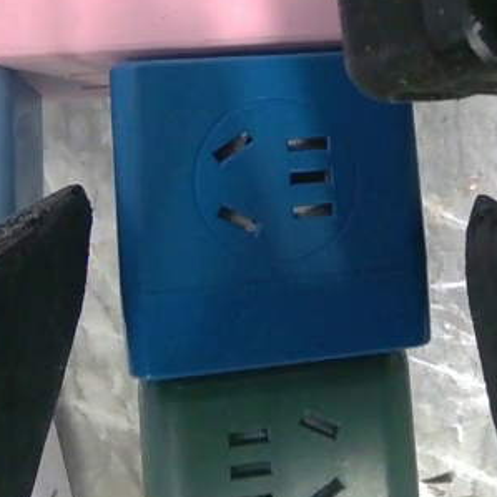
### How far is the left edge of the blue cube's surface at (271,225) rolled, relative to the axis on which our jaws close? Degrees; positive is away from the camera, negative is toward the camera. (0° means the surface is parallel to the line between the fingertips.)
-9

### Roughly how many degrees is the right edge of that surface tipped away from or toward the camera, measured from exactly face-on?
6 deg away

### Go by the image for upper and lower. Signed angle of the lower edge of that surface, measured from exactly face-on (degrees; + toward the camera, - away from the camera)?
-3

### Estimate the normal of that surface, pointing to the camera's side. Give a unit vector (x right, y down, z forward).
[0.08, 0.08, -0.99]

